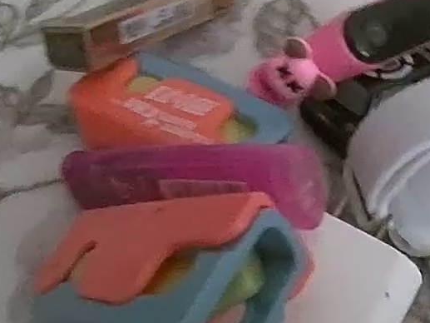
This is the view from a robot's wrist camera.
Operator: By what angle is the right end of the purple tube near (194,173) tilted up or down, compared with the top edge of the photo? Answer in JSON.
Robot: {"direction": "up", "degrees": 1}
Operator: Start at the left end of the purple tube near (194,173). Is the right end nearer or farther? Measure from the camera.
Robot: nearer
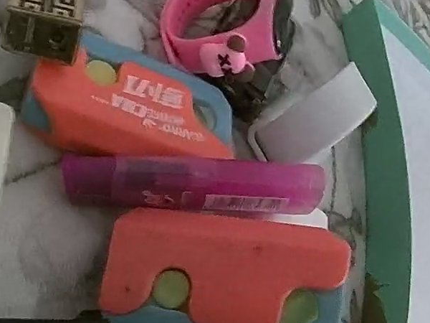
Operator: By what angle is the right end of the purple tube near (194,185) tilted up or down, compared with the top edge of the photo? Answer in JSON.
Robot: {"direction": "down", "degrees": 3}
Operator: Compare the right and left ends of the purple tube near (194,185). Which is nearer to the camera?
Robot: left
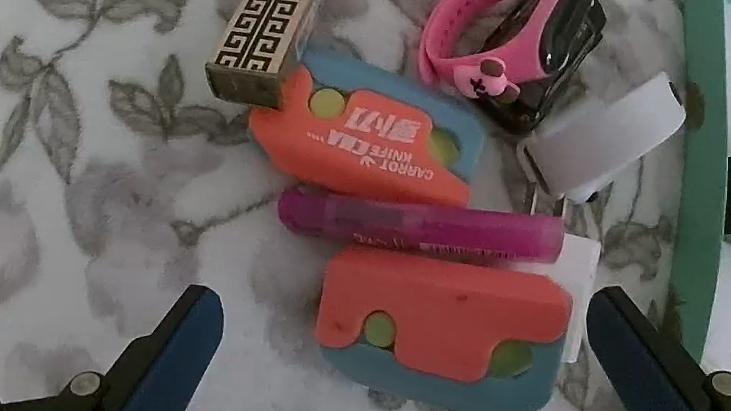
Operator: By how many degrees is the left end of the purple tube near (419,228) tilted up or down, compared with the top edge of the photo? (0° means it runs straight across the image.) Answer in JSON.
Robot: {"direction": "up", "degrees": 7}
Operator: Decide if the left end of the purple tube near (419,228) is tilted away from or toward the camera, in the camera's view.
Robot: away
